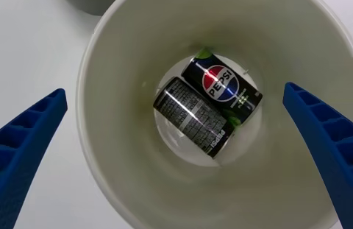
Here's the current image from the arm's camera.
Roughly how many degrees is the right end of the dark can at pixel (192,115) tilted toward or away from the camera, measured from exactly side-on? toward by 1 degree
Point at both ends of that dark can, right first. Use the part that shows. (224,145) and (162,88)
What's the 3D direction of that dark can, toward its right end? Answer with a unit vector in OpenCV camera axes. x=0.74, y=0.67, z=-0.06
